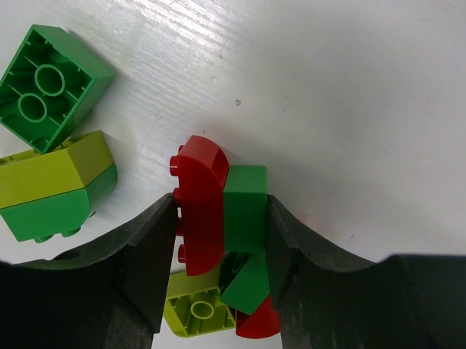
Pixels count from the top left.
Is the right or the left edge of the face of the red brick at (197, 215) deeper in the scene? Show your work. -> Normal (right, down, forward): (-0.09, 0.40, -0.91)
Result: left
